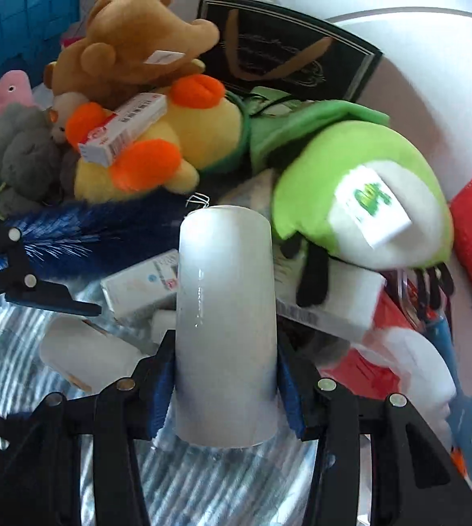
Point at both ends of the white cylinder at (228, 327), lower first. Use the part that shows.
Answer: (231, 448) and (224, 204)
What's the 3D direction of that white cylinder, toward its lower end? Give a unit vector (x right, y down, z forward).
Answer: [0.04, 0.95, -0.30]
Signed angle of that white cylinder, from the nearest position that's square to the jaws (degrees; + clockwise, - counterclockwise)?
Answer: -2
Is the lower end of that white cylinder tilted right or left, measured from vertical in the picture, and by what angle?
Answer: right by 2 degrees
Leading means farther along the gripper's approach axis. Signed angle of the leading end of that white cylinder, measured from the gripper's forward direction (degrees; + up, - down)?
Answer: 60
